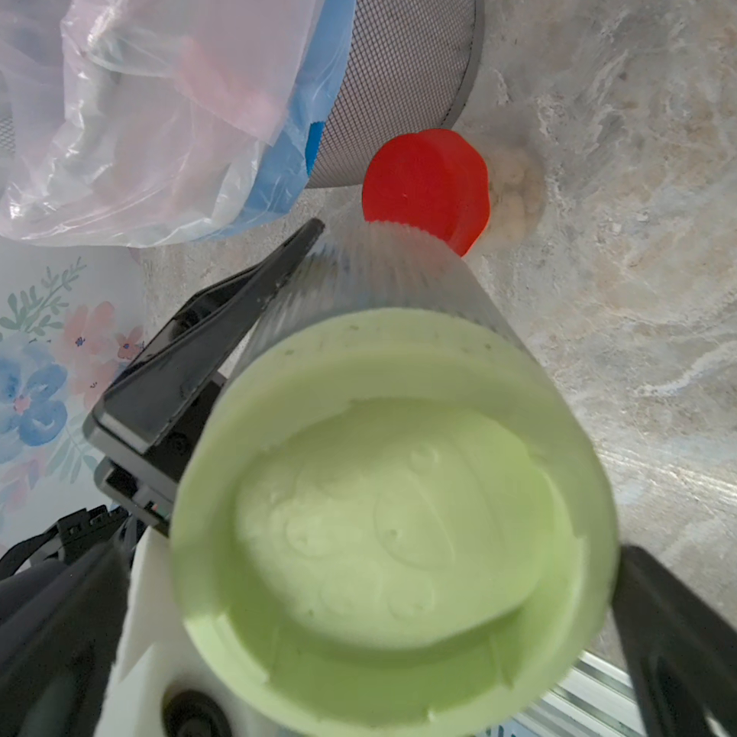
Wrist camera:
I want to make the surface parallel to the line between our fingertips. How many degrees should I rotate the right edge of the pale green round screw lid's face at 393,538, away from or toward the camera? Turn it 1° toward the camera
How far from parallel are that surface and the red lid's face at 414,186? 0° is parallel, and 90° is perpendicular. 35°
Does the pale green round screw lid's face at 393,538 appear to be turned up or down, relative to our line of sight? Down
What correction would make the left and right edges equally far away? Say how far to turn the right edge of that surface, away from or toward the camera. Turn it 3° toward the camera
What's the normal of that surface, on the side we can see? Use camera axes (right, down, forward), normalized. x=-0.01, y=0.41, z=-0.91
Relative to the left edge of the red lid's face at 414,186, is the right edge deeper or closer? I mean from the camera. Closer
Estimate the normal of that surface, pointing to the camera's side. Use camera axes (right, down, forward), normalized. x=-0.58, y=0.27, z=-0.77
